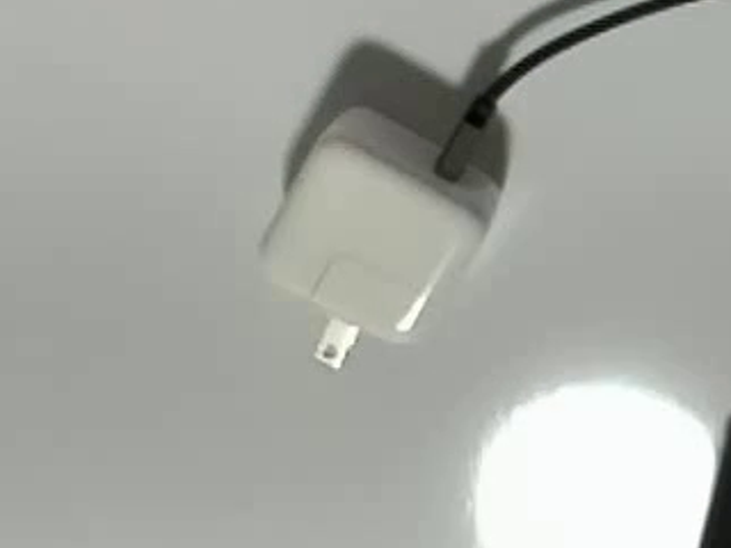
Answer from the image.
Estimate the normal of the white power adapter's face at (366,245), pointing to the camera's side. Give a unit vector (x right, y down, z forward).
(-0.28, 0.38, -0.88)

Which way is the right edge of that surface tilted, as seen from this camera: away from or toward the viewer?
toward

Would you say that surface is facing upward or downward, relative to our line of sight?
down

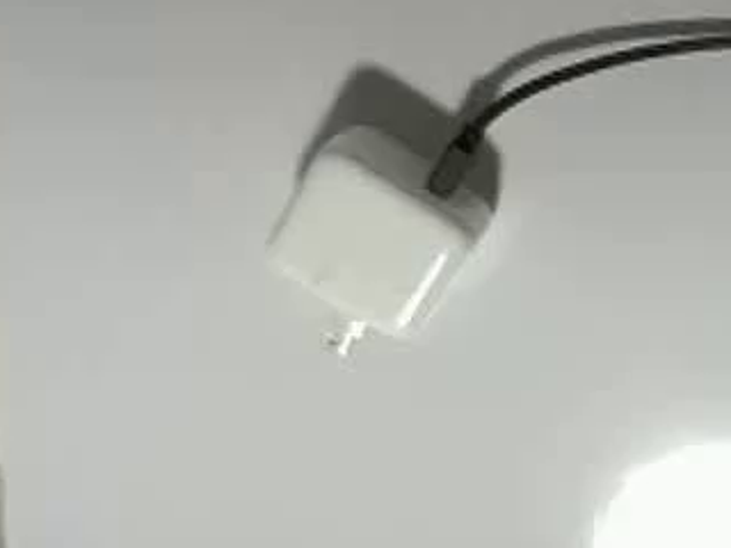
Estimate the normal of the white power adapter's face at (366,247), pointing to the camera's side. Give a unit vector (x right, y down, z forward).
(-0.38, 0.35, -0.85)

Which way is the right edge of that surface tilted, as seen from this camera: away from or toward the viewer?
toward

